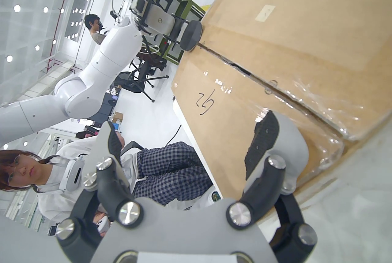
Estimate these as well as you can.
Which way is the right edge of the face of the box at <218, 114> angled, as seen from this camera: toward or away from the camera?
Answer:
toward the camera
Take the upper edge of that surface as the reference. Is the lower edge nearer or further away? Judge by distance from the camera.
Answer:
nearer
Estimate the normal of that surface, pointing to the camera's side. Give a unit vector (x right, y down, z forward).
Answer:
x=-0.83, y=-0.17, z=-0.54
